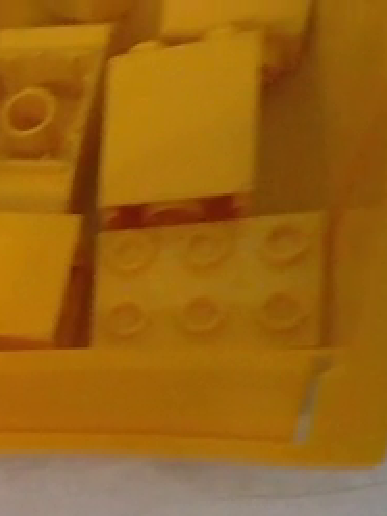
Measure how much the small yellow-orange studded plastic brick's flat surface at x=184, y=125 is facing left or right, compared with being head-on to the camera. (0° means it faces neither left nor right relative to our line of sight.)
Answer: 2° left.
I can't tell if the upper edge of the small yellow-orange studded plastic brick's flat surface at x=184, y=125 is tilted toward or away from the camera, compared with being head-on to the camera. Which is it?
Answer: Away from the camera.
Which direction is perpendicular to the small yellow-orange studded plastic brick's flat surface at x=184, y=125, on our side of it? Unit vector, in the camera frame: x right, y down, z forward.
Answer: (0.01, -0.40, -0.92)
